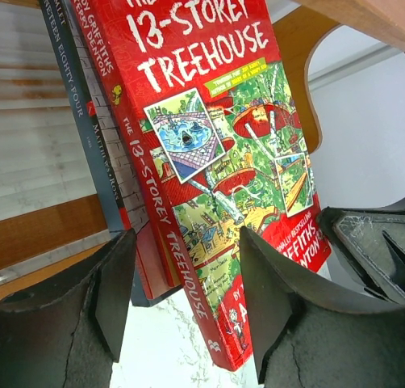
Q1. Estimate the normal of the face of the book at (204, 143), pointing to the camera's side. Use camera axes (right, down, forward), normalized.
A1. [0.63, -0.12, -0.76]

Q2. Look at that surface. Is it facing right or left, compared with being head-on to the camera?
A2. right

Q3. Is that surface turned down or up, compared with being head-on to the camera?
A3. up

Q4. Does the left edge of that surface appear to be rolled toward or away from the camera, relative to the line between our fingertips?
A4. toward

